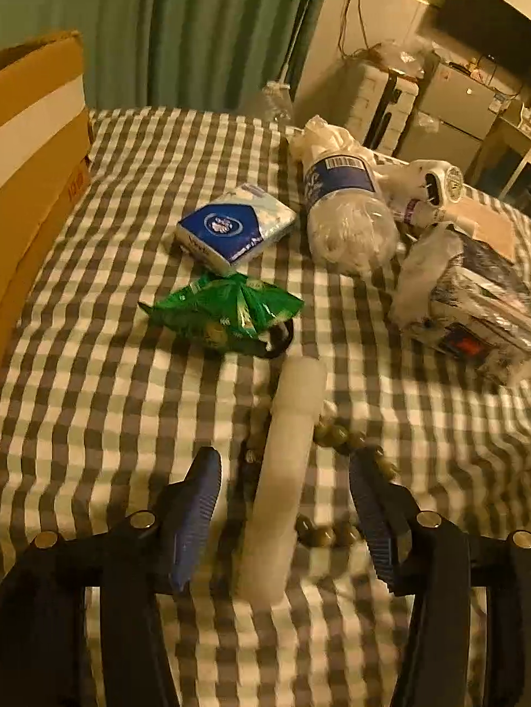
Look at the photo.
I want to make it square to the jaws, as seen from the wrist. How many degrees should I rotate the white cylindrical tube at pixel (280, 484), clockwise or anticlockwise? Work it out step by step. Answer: Ends: upper (307, 355); lower (252, 610)
Axis, lower to upper (right, down, forward): (0.23, -0.85, 0.48)
Fingers: (0.04, -0.22, 0.98)
Result: turn it 16 degrees anticlockwise
